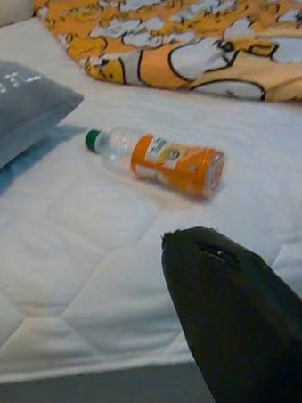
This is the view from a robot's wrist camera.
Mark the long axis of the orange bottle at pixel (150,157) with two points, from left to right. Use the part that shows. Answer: (86,136) and (220,181)
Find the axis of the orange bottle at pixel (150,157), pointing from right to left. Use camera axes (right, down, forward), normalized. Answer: x=-0.78, y=-0.36, z=0.51
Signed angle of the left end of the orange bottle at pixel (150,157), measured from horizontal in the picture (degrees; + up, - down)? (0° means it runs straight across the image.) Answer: 18
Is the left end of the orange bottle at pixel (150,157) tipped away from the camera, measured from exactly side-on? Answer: yes
